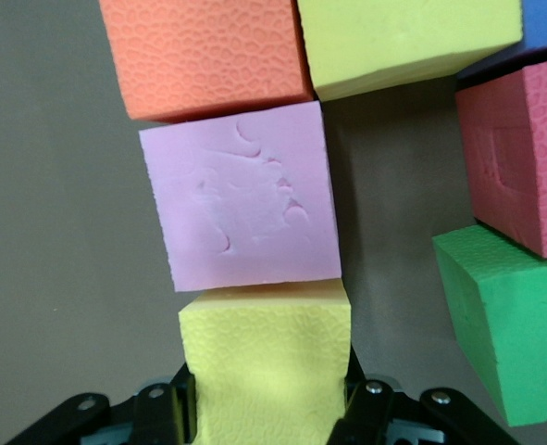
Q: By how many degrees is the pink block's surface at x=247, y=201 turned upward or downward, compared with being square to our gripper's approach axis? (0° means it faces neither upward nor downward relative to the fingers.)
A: 7 degrees downward
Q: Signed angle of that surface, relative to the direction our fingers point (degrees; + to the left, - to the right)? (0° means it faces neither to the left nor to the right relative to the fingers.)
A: 6
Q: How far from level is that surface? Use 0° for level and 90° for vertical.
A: 1 degree
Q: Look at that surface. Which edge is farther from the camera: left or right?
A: the left edge
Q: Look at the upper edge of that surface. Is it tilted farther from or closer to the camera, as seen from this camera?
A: closer to the camera
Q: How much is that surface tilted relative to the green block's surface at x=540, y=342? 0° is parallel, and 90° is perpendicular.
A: 1 degree
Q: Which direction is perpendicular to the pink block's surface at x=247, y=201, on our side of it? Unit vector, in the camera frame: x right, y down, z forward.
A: (-0.16, 0.23, -0.96)
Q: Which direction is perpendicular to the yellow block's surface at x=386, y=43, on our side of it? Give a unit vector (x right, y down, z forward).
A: (-0.17, 0.23, -0.96)
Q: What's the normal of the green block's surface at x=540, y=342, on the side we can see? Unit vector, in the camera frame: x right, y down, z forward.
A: (-0.18, 0.23, -0.96)
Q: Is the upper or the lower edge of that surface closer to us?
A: the upper edge
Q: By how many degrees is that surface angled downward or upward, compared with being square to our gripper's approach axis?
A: 7 degrees downward
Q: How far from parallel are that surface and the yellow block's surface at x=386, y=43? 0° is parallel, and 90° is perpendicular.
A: 1 degree
